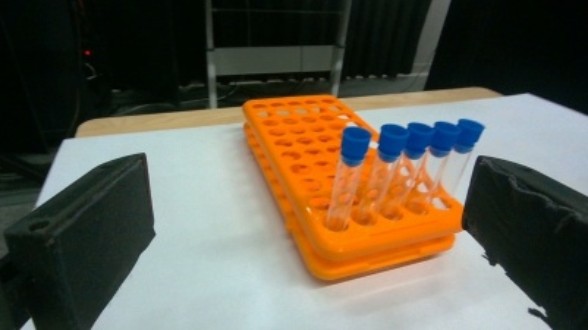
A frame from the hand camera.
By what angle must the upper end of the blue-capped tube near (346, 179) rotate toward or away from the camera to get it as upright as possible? turn it away from the camera by 6 degrees
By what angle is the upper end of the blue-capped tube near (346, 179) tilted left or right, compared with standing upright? right by 1 degree
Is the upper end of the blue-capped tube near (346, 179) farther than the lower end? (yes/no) no
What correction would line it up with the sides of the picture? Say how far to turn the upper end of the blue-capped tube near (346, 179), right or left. turn it left by 13 degrees
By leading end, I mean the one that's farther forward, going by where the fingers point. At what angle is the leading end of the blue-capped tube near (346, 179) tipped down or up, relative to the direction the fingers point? down by 69 degrees
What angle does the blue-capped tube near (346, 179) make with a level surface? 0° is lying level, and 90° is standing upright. 84 degrees
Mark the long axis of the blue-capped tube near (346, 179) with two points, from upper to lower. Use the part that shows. (358, 127) and (334, 231)
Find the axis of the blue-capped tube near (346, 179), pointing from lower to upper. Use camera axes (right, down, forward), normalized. (0.07, -0.76, -0.64)
